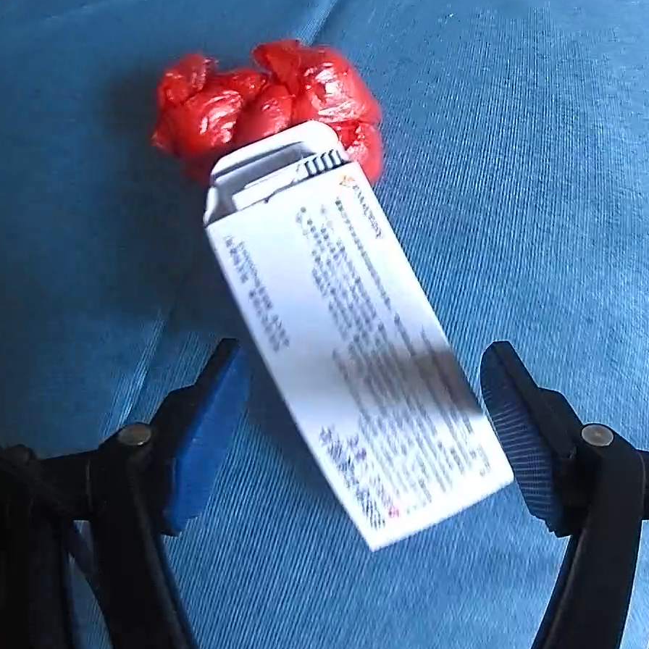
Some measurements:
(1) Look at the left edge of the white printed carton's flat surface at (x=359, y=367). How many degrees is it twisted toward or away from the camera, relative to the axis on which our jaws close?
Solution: toward by 4°
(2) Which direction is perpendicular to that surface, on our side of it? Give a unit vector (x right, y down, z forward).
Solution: [-0.01, 0.02, -1.00]
